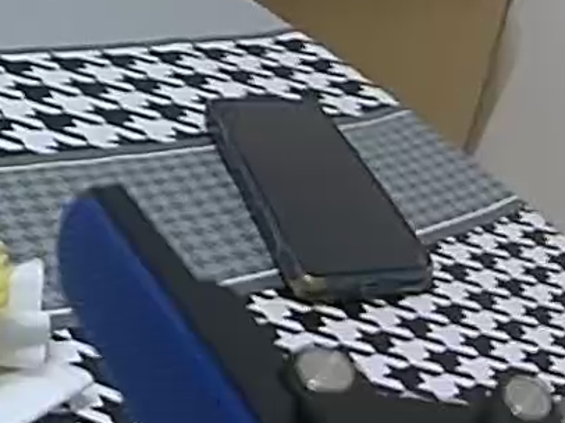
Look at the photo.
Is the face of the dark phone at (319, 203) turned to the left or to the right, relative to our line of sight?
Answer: right
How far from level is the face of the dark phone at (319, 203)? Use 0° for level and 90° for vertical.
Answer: 0°
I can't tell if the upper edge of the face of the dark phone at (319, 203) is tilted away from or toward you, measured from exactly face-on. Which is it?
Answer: away
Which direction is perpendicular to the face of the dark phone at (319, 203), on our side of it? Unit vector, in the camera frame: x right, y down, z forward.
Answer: (0.27, -0.81, -0.52)
